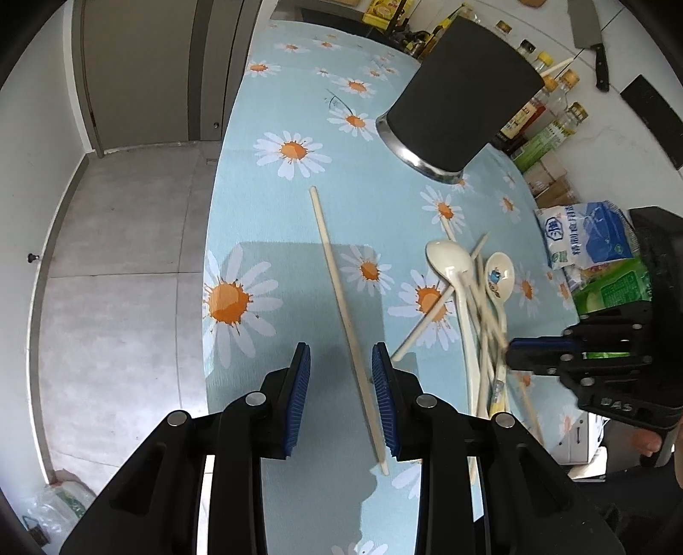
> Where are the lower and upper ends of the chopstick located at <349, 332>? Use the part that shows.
<388, 475> and <311, 186>
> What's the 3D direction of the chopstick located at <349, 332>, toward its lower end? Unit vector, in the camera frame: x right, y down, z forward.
(0.25, 0.91, -0.32)
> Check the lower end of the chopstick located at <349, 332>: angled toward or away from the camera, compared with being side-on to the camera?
Toward the camera
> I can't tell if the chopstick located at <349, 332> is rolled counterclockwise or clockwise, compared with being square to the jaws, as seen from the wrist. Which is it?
Counterclockwise
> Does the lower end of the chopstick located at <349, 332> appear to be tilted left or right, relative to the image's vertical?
Right
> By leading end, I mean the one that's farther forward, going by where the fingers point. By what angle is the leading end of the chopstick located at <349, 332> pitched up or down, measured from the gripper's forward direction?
Up by 57 deg
